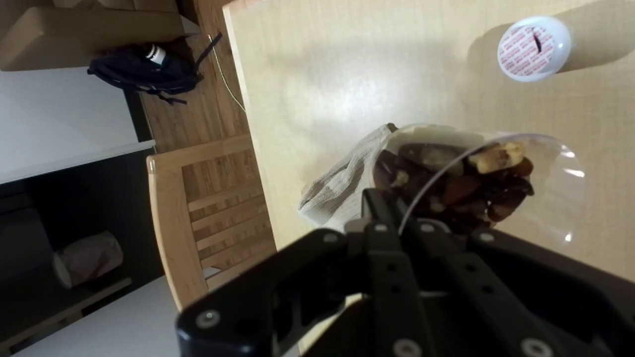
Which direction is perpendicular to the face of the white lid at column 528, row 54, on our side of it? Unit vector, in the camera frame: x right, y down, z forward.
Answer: [-0.68, 0.29, -0.67]
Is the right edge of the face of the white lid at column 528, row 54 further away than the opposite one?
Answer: No
